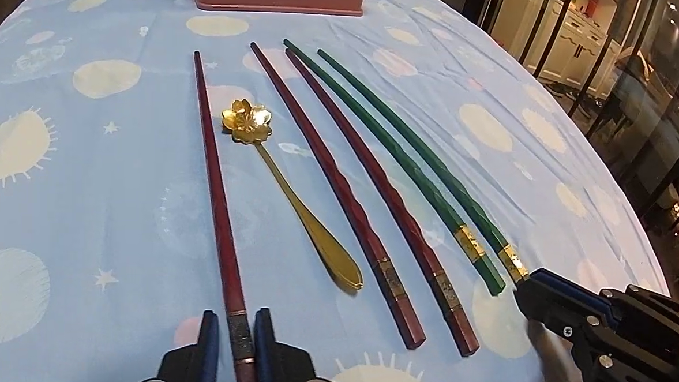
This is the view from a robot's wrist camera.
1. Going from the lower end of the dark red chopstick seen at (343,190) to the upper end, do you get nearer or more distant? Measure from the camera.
more distant
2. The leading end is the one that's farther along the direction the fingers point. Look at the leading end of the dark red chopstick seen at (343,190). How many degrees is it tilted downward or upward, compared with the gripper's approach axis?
upward by 40°
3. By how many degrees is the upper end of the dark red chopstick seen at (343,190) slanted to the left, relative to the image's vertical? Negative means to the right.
29
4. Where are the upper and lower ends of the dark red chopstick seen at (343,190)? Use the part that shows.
(251,42) and (417,346)
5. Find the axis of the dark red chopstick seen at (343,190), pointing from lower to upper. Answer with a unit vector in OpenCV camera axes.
(-0.40, -0.74, 0.54)
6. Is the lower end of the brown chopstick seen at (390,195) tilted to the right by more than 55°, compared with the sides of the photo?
no
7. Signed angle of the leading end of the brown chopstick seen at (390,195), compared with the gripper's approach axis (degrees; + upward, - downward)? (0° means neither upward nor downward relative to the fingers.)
40
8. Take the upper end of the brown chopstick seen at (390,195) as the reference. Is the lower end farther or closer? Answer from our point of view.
closer
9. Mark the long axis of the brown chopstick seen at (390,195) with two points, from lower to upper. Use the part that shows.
(471,354) and (286,49)
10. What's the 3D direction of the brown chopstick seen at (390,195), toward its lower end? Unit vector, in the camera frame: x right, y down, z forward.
(0.40, 0.74, -0.54)
